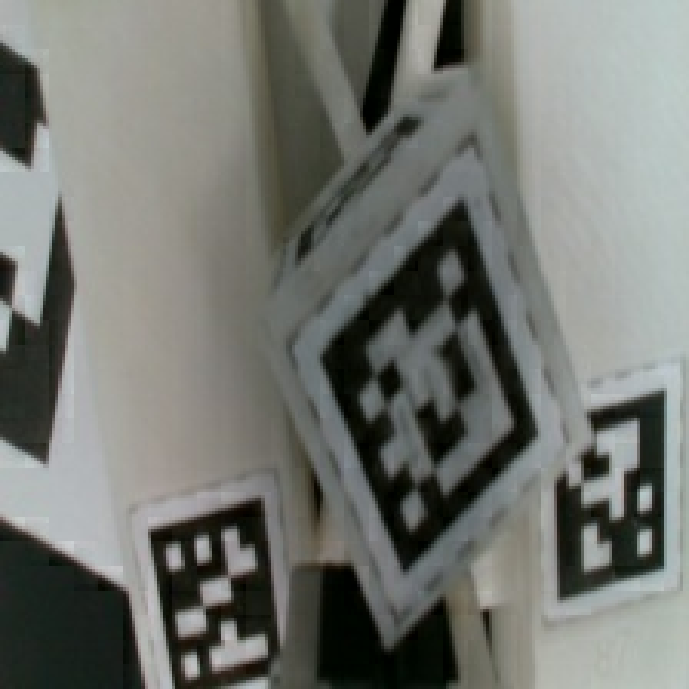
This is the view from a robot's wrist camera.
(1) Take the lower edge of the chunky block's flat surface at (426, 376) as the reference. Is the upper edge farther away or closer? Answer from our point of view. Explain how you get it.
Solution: Normal (right, down, forward): [0.03, 0.24, -0.97]
Result: closer
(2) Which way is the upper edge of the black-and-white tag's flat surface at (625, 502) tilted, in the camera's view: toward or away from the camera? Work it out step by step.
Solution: Normal (right, down, forward): [0.00, 0.24, -0.97]
Result: toward
